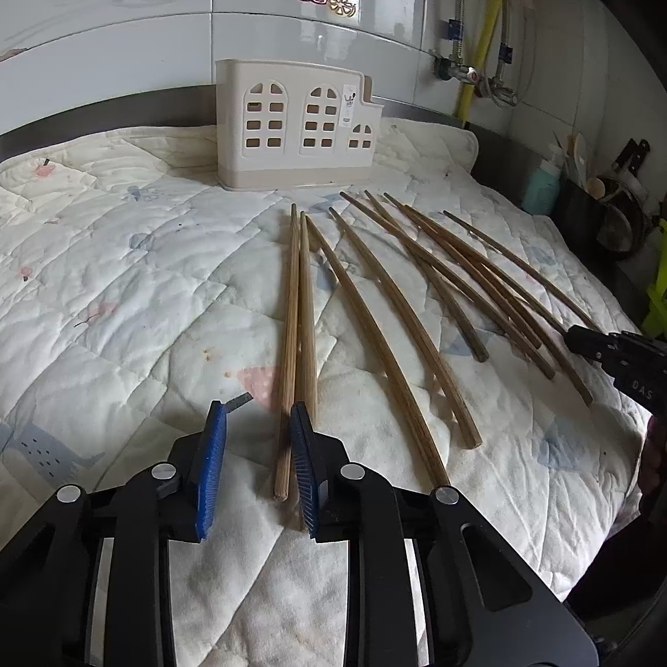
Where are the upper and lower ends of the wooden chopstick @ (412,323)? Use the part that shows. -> (330,207) and (477,446)
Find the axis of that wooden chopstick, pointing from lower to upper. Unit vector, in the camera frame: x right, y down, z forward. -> [-0.31, -0.73, 0.61]
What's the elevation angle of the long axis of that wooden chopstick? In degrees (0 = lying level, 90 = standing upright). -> 0 deg
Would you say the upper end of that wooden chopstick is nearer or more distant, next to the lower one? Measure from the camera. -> More distant
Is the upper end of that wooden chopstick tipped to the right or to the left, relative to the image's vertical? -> Left
